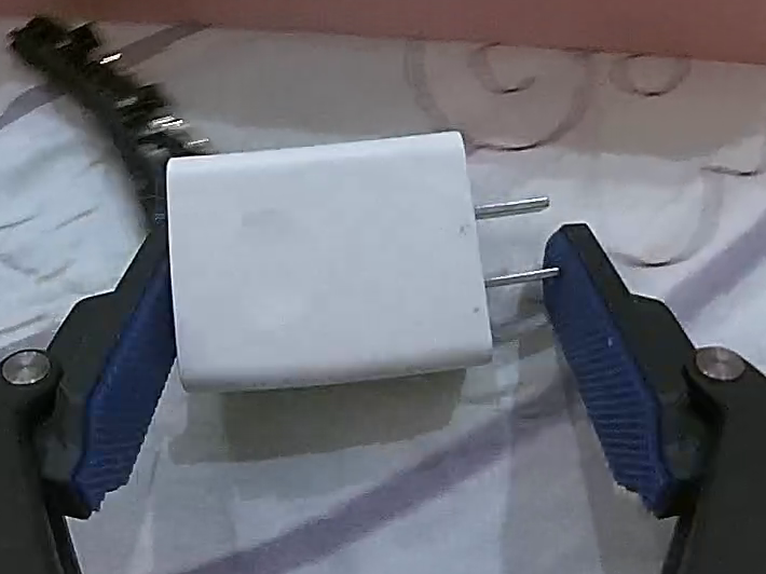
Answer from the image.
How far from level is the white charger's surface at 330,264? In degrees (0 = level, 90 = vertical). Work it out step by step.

Normal (right, down, forward): (0.04, -0.07, -1.00)
Up: (-0.13, -0.30, -0.95)
Result: 16 degrees

